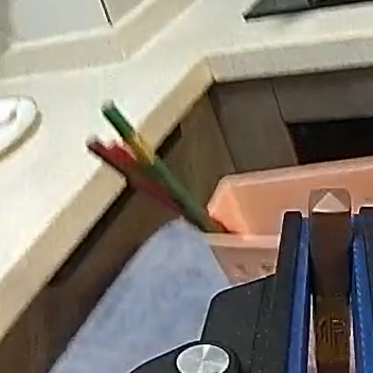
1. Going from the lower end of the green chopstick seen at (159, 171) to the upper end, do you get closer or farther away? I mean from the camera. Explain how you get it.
Ends: upper (104, 104); lower (217, 236)
Axis, lower to upper (right, down, forward): [-0.58, -0.67, -0.47]
Result: Closer.
